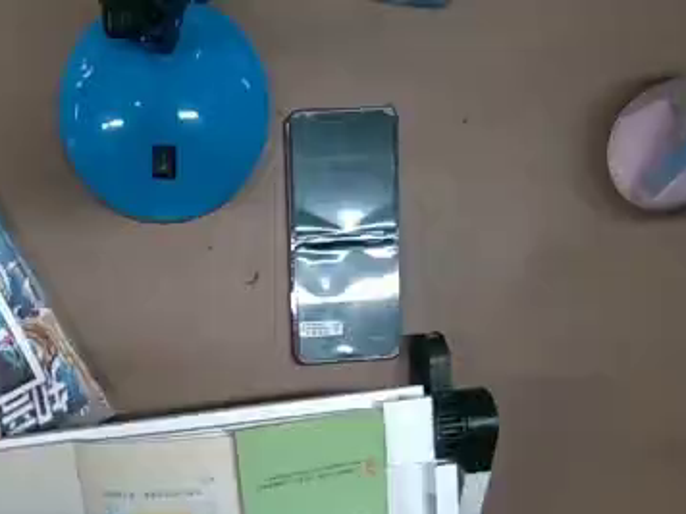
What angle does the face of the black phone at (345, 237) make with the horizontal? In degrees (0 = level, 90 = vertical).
1°
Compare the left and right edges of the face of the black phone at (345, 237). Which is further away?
the right edge
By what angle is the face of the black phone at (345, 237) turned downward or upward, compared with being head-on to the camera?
upward by 6°
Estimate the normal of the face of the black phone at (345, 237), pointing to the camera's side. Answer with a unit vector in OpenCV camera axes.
[0.23, -0.07, -0.97]
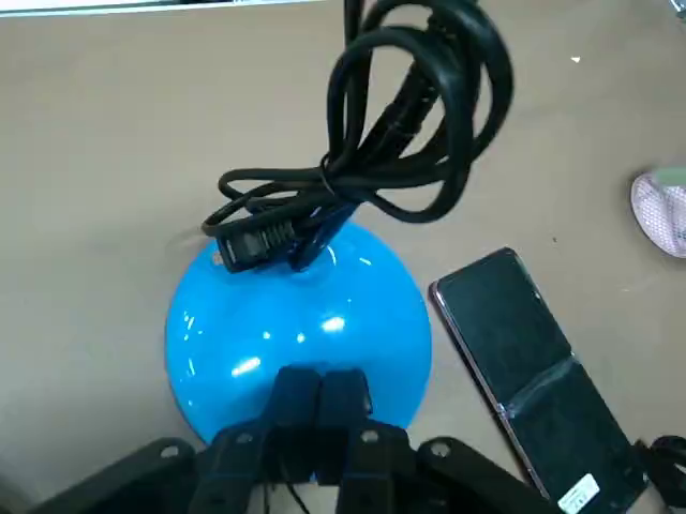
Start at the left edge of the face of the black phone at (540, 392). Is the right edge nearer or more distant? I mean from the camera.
more distant
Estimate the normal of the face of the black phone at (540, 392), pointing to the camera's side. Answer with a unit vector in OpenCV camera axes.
[0.30, -0.36, -0.89]
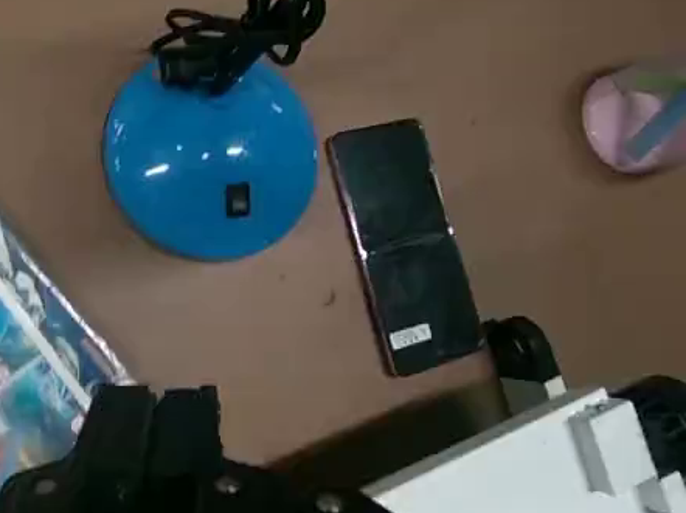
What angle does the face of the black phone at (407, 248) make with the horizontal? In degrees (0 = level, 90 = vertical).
1°
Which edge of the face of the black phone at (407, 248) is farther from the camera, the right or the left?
the right edge
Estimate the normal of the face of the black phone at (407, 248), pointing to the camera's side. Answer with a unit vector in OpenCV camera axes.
[0.45, -0.10, -0.89]
